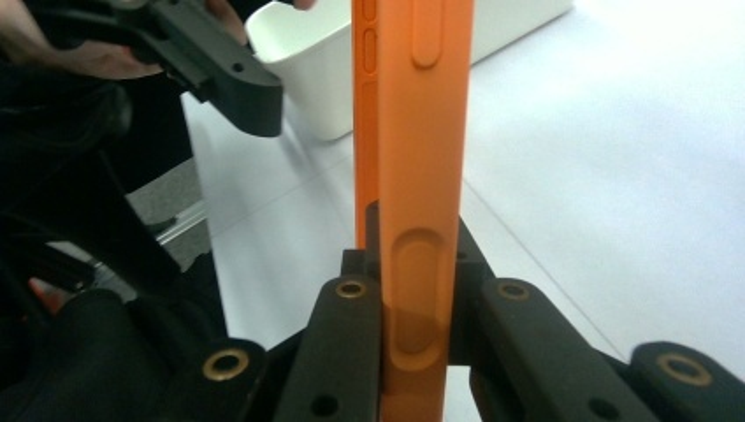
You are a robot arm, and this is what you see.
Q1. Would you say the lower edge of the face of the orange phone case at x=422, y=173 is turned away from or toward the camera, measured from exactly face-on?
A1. away

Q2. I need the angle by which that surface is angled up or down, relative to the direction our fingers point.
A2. down by 3 degrees

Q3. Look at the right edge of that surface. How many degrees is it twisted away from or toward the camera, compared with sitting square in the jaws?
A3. 0 degrees

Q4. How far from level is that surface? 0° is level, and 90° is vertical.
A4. 58 degrees

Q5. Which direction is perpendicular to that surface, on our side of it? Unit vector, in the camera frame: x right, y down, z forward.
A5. [0.01, 0.36, -0.93]

